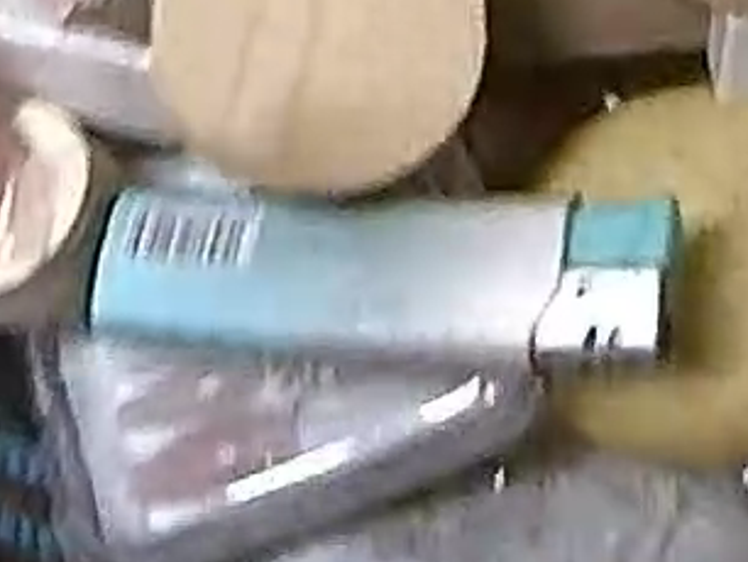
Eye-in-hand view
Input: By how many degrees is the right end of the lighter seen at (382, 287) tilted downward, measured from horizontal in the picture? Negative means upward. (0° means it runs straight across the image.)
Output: 3
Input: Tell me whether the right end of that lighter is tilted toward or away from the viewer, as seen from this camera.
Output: toward
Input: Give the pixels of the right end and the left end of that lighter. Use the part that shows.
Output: (685, 290) and (81, 262)
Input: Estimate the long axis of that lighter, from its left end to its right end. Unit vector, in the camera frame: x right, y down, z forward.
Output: x=0.94, y=0.06, z=-0.33
